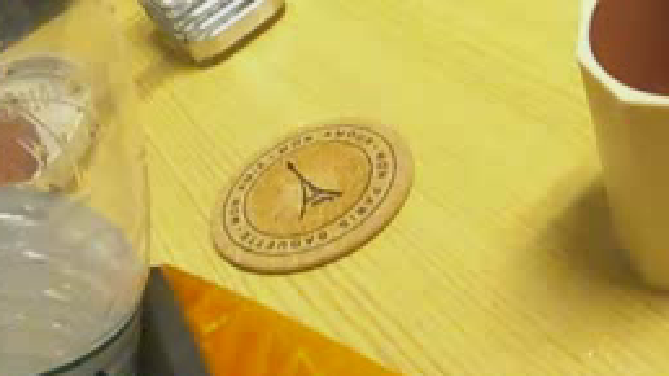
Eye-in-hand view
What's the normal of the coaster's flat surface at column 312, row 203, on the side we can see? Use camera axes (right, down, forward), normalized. [-0.31, -0.66, -0.68]
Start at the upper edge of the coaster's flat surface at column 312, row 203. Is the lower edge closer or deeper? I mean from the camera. Closer.
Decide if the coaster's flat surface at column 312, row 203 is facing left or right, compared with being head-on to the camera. Left.
